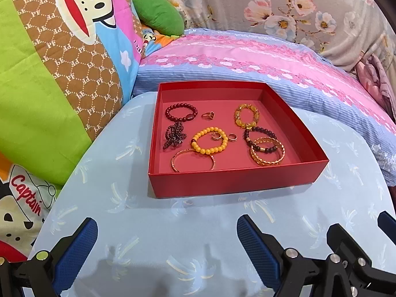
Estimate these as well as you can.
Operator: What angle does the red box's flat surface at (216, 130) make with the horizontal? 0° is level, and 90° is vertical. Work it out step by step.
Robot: Normal (right, down, forward): [0.03, -0.71, -0.70]
Up: [0.03, -0.71, -0.70]
Result: 0 degrees.
